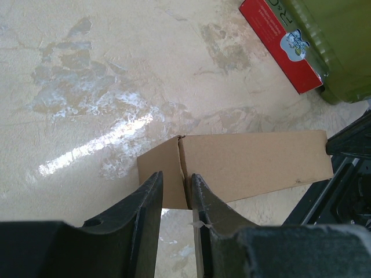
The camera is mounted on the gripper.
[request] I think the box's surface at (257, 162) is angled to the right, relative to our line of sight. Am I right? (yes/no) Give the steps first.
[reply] Normal (right, down, forward): [0.47, -0.24, -0.85]
Result: Yes
